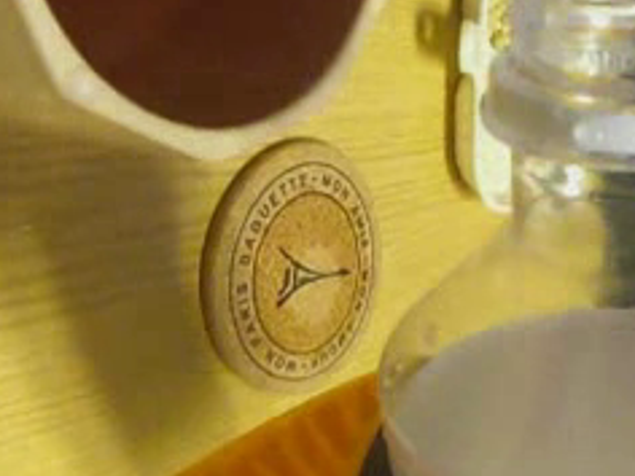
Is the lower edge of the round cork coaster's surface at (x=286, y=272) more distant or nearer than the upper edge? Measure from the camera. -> more distant
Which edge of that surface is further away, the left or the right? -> right
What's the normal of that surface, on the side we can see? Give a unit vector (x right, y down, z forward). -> [0.80, 0.10, -0.59]
